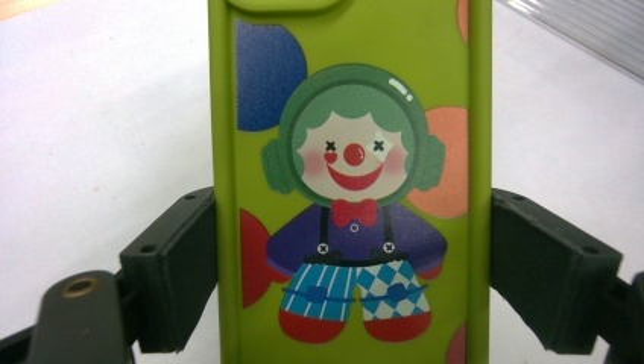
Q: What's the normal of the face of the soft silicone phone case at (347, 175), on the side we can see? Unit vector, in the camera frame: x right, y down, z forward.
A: [0.00, 0.07, -1.00]
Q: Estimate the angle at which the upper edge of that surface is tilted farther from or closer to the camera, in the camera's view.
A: Closer to the camera by 3 degrees.
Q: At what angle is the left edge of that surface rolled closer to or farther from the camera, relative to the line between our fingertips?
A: 0 degrees.
